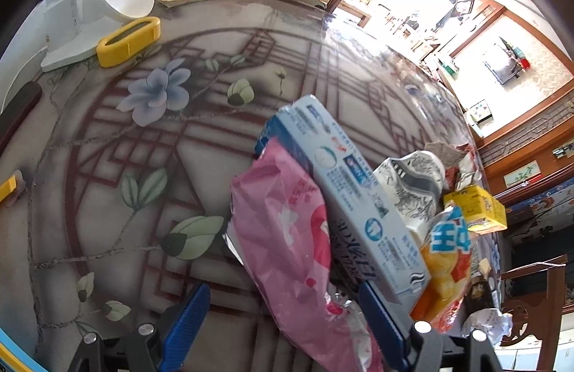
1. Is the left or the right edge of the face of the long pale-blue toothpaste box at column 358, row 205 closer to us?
left
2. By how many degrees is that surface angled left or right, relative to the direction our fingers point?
19 degrees right
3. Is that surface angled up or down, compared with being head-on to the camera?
up
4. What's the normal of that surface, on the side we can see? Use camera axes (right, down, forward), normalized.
[0.31, -0.37, -0.88]
